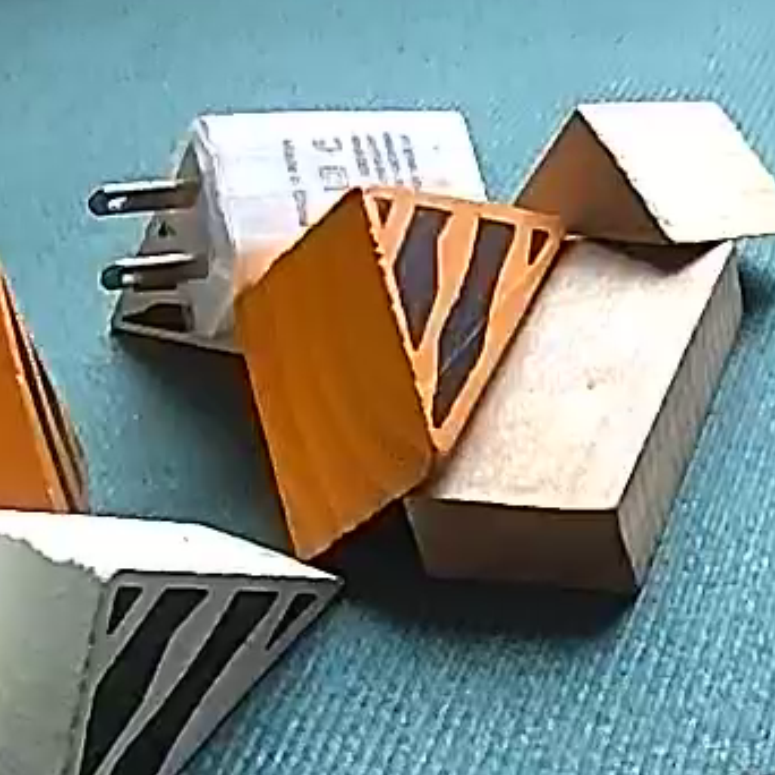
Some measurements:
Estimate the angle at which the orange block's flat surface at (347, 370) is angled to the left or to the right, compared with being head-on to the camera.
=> left by 50°
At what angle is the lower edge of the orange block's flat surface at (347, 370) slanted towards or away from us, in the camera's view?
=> towards by 7°
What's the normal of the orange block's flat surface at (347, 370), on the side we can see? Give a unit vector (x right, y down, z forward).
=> x=-0.75, y=-0.07, z=-0.66
